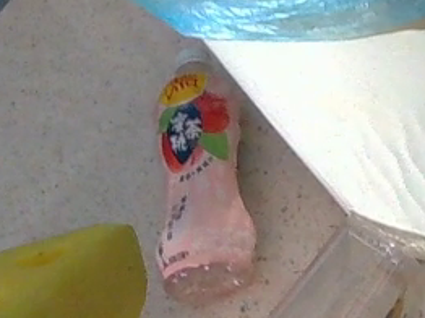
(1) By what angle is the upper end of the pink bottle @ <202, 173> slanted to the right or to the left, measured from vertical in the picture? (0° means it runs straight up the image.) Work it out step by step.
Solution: Ends: upper <194, 55>; lower <211, 299>
Result: 4° left
